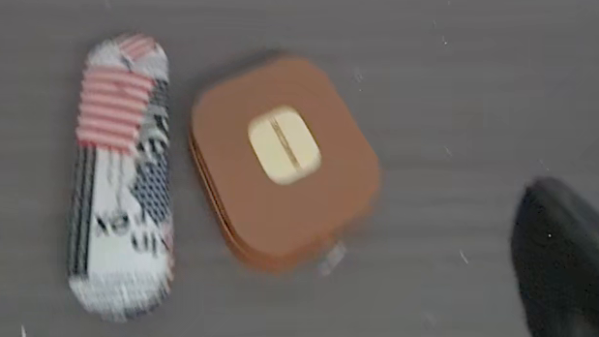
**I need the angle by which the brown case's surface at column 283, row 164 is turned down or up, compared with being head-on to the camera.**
Up by 26°

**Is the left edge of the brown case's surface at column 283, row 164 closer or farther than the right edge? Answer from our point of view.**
Closer

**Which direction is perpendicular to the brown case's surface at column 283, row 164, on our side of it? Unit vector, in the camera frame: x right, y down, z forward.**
[0.19, -0.42, -0.89]

